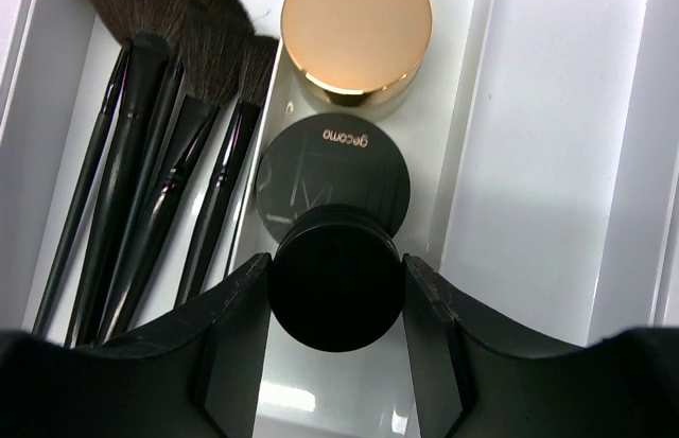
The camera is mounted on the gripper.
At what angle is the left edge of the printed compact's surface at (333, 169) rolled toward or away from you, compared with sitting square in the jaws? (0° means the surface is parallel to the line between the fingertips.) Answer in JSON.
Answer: {"direction": "away", "degrees": 3}
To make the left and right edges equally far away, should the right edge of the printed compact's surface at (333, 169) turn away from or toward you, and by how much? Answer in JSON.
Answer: {"turn": "away", "degrees": 4}
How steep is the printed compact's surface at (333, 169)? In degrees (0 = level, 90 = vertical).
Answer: 6 degrees.
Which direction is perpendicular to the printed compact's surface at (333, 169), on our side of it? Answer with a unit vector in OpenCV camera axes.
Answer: x=-0.06, y=0.08, z=-0.99
